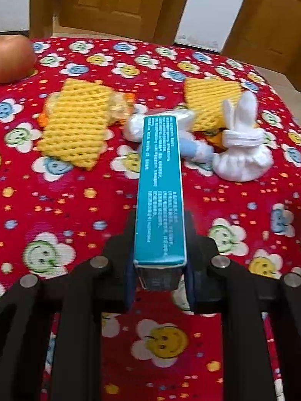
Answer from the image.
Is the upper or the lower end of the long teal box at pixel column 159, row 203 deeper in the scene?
Upper

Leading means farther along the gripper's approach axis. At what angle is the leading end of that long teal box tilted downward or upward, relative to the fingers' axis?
Up by 32 degrees

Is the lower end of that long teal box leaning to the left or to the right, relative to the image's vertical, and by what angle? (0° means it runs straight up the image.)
0 degrees

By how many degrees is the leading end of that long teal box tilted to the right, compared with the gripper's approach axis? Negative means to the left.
0

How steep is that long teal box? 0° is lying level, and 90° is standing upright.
3 degrees

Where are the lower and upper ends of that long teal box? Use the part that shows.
column 159, row 290 and column 159, row 115

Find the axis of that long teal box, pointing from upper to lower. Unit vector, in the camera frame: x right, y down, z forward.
x=-0.02, y=0.84, z=-0.54

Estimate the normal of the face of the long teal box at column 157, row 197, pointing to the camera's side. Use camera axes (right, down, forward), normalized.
x=-0.06, y=-0.54, z=-0.84

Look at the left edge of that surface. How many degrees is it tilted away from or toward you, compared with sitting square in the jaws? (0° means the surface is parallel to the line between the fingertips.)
Away by 2 degrees

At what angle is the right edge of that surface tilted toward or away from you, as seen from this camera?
Toward by 2 degrees

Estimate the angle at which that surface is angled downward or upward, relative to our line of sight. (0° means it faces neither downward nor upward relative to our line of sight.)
Up by 34 degrees

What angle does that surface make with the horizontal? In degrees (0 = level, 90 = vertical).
15 degrees

